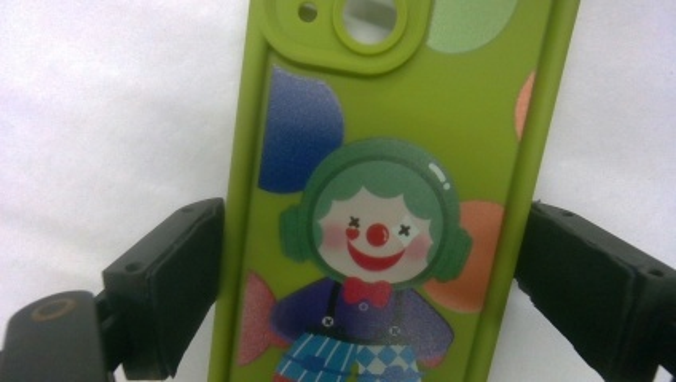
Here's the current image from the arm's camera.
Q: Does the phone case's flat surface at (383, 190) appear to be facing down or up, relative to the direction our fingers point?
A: Up
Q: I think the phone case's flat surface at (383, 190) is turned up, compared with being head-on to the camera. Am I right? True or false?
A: False
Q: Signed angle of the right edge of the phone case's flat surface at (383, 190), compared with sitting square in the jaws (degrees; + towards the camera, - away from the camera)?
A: 0
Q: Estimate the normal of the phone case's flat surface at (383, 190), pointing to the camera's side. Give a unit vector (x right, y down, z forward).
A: [0.00, 0.16, -0.99]
